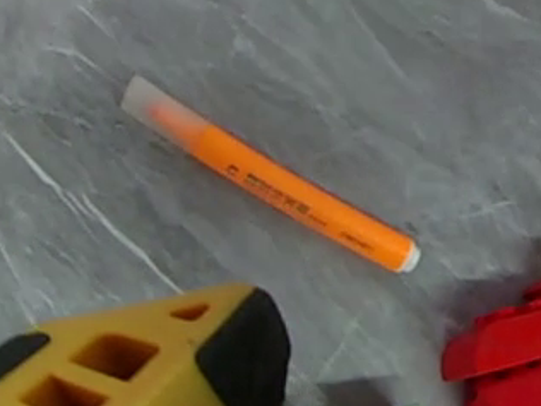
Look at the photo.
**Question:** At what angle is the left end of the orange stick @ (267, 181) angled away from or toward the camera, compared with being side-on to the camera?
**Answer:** toward by 3 deg

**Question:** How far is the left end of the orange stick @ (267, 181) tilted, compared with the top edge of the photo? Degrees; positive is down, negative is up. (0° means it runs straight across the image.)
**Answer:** -31

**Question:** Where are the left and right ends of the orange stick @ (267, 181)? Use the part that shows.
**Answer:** (127, 87) and (417, 263)

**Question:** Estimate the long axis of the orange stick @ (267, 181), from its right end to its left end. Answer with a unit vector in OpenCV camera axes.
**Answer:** [-0.87, -0.48, -0.06]

